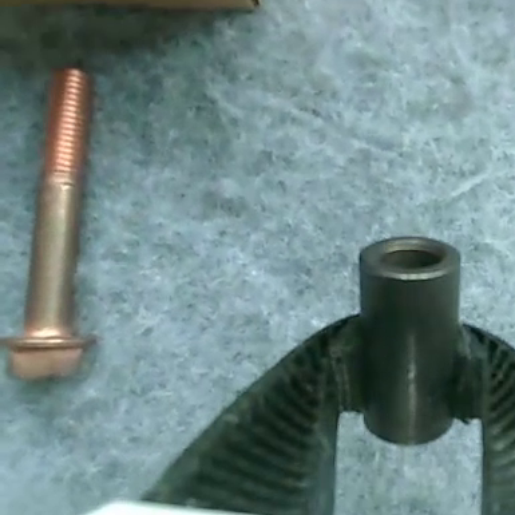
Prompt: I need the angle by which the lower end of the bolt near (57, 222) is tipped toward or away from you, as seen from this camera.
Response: Toward me by 6°

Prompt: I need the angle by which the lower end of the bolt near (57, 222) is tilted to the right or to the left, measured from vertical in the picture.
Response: To the left by 6°

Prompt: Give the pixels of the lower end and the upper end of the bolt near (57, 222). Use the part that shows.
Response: (41, 378) and (75, 69)

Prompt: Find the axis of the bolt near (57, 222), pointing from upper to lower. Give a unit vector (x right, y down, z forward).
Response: x=-0.05, y=1.00, z=-0.07

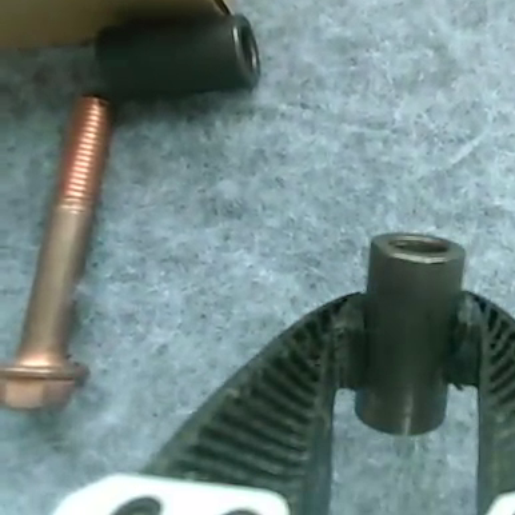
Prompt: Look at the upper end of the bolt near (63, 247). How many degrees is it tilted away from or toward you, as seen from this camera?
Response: Away from me by 8°

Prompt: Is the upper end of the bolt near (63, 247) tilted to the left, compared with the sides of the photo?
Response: Nope

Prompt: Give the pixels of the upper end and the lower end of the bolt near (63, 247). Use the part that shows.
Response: (97, 98) and (29, 409)

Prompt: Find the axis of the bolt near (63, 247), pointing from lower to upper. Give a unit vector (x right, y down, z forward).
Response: x=0.11, y=-0.98, z=0.15

